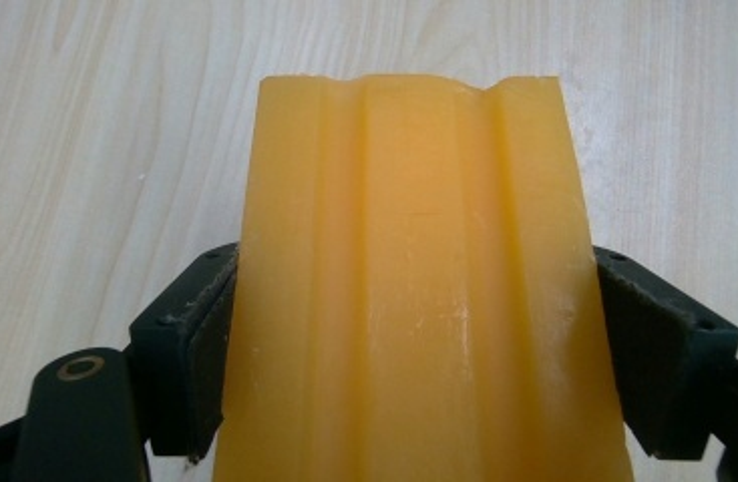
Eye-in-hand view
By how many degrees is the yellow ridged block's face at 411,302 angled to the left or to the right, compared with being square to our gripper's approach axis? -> 0 degrees
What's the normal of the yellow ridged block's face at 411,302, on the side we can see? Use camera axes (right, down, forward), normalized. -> (0.00, -0.26, -0.97)
